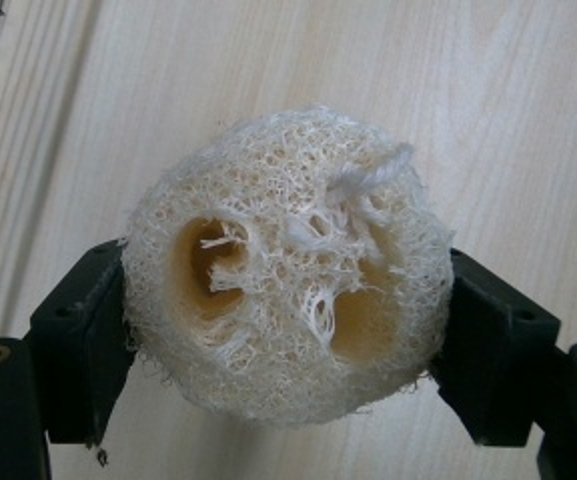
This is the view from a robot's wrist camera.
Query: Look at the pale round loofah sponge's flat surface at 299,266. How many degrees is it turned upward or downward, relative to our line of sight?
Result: Down by 6 degrees.
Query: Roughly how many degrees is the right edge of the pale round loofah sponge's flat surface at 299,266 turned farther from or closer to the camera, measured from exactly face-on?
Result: Farther by 6 degrees.
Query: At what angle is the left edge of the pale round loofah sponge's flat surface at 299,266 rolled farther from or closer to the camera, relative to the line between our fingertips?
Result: Farther by 3 degrees.
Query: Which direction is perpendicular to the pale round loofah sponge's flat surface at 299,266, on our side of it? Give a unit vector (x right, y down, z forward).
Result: x=0.08, y=0.04, z=-1.00
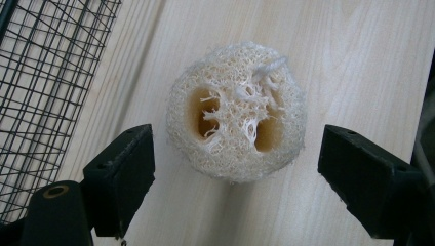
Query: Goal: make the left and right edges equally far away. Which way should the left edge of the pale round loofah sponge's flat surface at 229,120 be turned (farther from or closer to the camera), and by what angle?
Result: Turn it closer to the camera by 6 degrees.
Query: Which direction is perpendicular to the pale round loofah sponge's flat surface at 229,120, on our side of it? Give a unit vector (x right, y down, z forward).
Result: x=-0.16, y=0.09, z=-0.98
